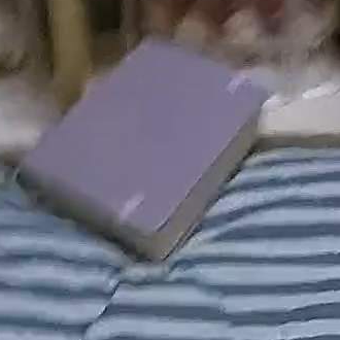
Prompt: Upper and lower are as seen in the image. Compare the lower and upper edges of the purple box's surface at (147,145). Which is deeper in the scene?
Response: the upper edge

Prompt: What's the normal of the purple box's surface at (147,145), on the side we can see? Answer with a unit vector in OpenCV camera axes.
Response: [-0.01, -0.62, -0.78]

